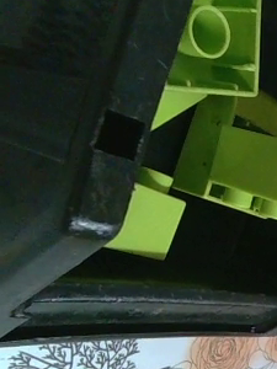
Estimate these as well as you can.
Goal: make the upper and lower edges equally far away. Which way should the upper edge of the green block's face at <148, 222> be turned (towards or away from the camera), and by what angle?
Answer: Turn it away from the camera by 7°
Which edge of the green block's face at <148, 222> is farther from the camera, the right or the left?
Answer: Right
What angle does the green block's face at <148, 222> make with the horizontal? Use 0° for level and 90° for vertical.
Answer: 8°
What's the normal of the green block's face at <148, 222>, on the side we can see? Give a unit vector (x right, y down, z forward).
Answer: (0.51, 0.05, -0.86)
